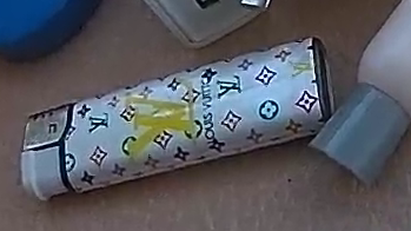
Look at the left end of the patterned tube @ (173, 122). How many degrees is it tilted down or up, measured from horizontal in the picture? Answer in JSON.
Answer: {"direction": "down", "degrees": 16}
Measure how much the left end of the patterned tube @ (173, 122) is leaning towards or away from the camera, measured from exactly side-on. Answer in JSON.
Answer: {"direction": "away", "degrees": 24}
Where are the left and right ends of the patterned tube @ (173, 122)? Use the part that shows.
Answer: (18, 169) and (330, 78)
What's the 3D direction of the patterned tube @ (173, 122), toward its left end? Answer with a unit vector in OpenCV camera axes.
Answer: x=-0.90, y=0.25, z=0.35
